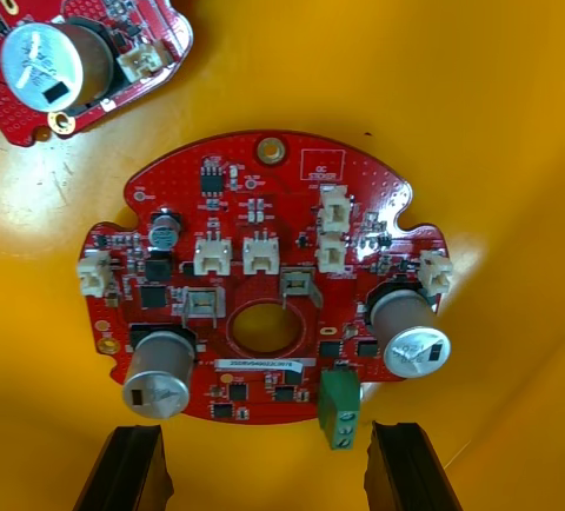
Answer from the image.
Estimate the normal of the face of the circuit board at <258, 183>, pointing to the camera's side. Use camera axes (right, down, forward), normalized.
[0.07, 0.53, -0.84]
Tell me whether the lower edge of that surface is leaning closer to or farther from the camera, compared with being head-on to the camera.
Farther from the camera.
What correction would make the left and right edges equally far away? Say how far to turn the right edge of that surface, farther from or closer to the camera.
Turn it closer to the camera by 1 deg.
